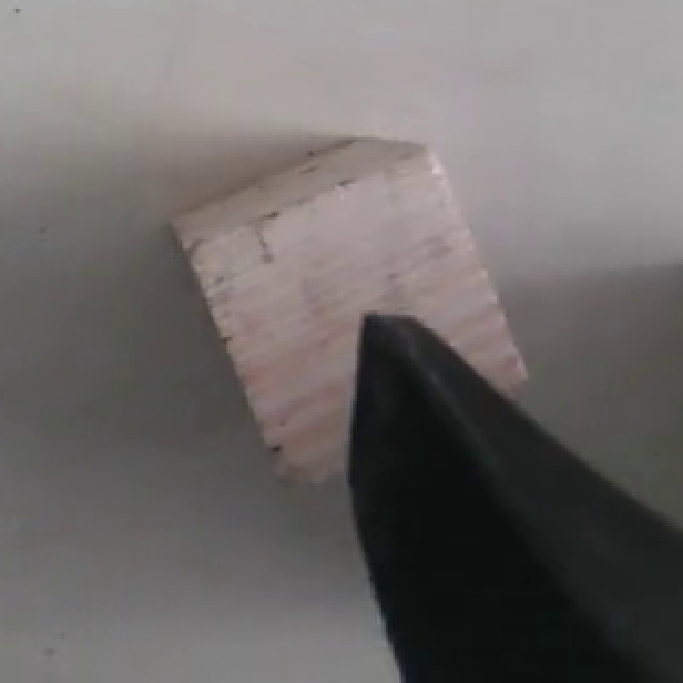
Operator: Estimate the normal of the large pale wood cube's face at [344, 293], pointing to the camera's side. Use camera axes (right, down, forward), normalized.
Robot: (0.24, 0.20, -0.95)
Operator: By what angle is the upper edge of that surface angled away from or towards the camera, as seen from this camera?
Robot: towards by 9°
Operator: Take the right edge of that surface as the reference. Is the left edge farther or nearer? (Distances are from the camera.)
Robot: nearer
